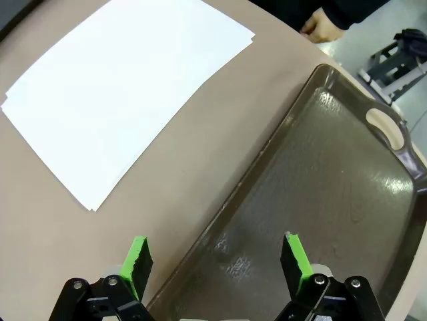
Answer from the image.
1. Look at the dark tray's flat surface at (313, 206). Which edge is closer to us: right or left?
the left edge
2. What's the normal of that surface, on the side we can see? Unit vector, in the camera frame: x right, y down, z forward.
(0.14, -0.21, -0.97)
